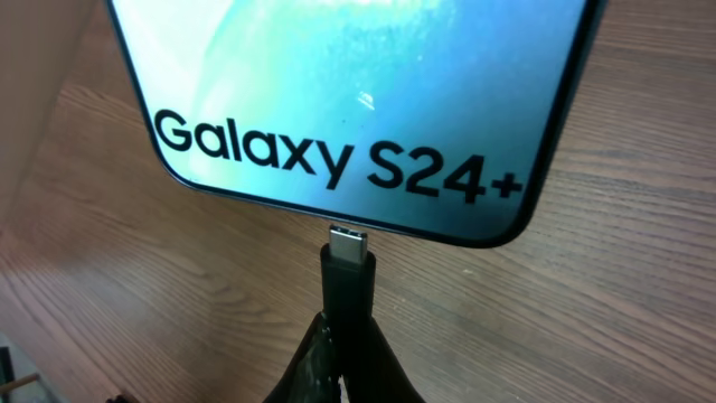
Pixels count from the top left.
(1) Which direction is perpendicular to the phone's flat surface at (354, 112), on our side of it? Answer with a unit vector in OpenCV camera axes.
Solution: (-0.27, 0.50, -0.82)
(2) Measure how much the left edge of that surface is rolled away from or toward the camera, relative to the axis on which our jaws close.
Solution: away by 16 deg
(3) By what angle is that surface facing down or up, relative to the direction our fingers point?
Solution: down by 6 deg
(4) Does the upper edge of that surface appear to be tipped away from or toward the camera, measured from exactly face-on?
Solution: toward
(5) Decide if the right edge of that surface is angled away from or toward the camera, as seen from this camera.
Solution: toward
